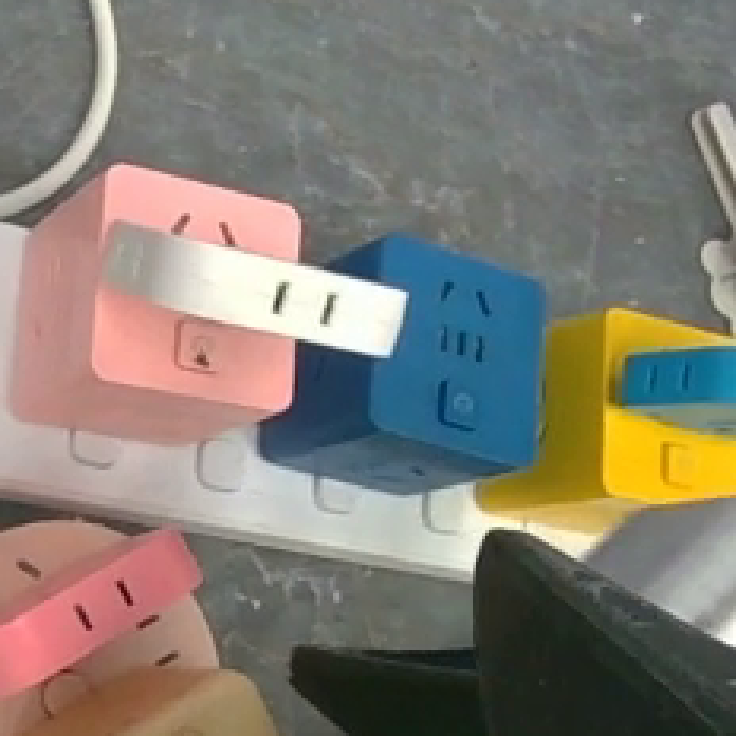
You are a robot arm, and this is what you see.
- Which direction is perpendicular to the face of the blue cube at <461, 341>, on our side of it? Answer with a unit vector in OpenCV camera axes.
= [0.57, -0.21, -0.80]
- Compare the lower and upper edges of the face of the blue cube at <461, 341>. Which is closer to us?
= the lower edge
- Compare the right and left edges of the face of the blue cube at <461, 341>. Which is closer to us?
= the left edge
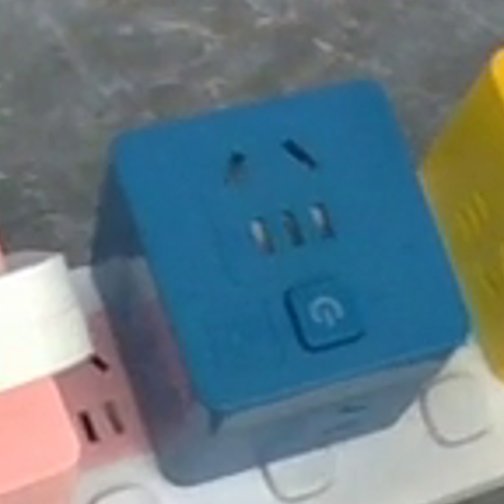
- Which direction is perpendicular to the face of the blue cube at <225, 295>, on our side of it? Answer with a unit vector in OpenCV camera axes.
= [0.17, -0.38, -0.91]
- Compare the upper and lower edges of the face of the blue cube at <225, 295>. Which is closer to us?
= the lower edge
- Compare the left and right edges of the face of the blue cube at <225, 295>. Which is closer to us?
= the left edge
